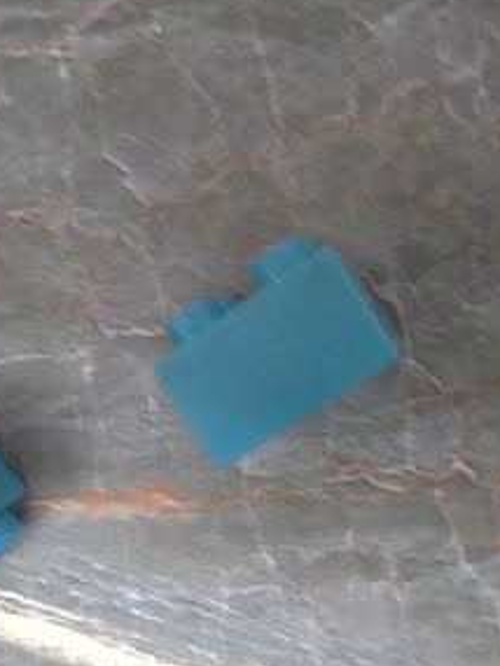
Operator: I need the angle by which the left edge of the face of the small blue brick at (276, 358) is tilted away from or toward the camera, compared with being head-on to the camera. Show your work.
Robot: Normal (right, down, forward): [-0.17, 0.07, -0.98]
Result: 8 degrees away from the camera
